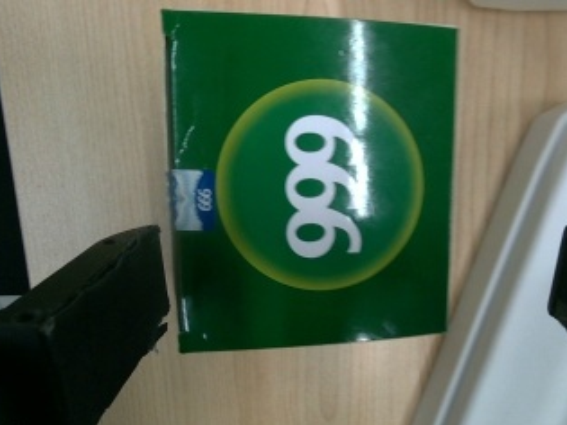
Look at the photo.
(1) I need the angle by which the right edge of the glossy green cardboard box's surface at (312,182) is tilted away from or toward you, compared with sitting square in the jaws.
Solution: 9° away
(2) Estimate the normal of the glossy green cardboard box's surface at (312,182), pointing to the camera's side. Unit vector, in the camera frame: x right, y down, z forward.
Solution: [0.05, 0.11, -0.99]
